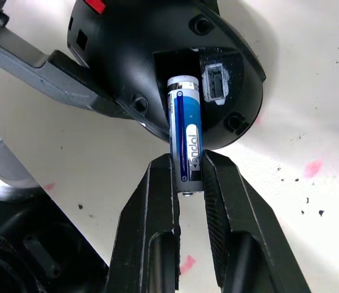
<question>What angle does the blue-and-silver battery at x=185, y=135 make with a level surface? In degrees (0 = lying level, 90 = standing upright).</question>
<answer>15°</answer>
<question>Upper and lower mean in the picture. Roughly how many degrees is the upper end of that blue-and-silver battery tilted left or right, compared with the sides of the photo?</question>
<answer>left by 3°</answer>
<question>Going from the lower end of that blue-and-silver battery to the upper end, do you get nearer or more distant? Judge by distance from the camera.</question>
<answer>more distant</answer>
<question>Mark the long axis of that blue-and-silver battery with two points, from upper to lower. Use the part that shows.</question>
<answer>x=182, y=75 and x=188, y=194</answer>
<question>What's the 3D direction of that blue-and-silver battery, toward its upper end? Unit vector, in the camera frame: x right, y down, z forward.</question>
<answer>x=-0.03, y=-0.99, z=0.16</answer>
